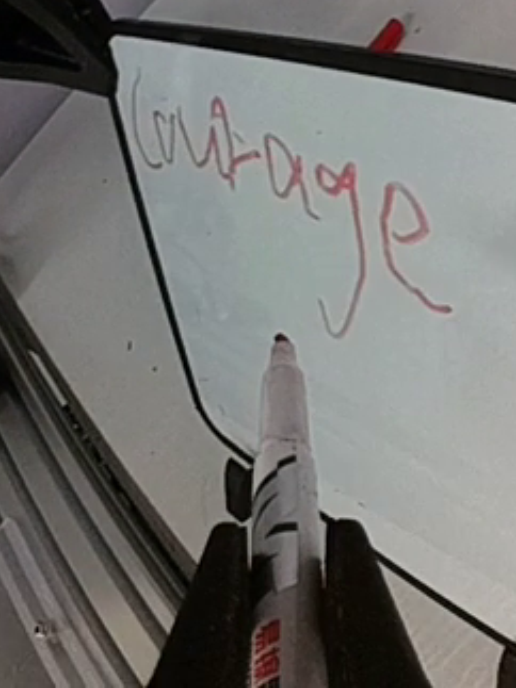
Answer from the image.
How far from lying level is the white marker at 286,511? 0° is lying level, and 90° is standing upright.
27°.
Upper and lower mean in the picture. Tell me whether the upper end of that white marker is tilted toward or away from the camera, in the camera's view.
Away.
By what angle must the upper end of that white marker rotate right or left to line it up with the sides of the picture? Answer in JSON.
{"turn": "right", "degrees": 1}
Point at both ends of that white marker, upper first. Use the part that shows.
284,335 and 288,687
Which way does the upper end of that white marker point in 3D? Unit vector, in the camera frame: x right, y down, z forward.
x=0.03, y=-0.51, z=0.86
